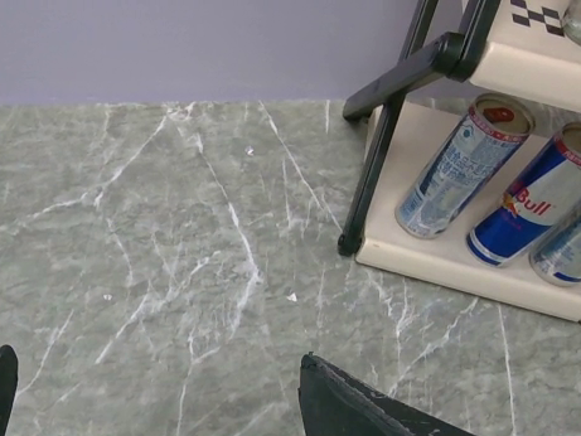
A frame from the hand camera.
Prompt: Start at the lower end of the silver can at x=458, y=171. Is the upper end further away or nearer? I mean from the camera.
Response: nearer

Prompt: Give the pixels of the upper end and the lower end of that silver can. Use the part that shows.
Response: x=517, y=102 and x=408, y=232

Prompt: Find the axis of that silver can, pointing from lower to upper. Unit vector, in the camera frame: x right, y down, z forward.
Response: (0.32, -0.65, -0.69)

